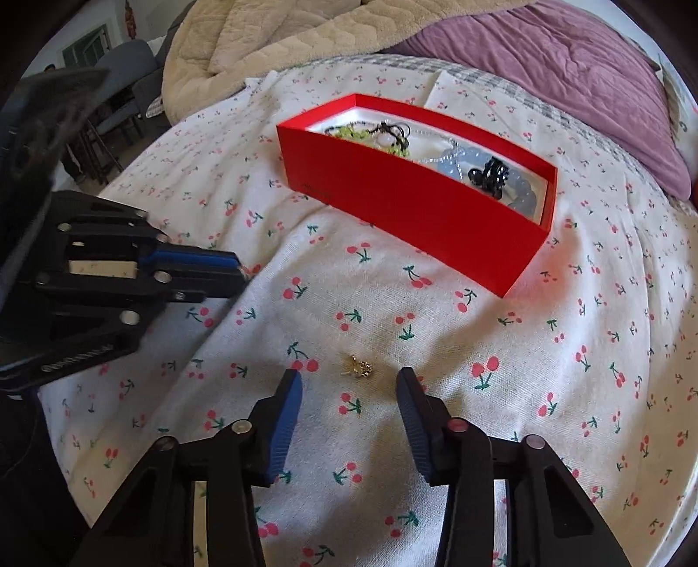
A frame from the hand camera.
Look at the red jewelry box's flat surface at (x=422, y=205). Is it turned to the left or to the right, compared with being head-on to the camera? Left
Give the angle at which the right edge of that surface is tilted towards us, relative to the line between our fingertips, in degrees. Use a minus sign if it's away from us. 37
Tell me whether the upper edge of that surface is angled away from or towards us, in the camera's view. Towards
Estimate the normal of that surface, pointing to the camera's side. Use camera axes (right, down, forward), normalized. (-0.61, 0.65, -0.46)
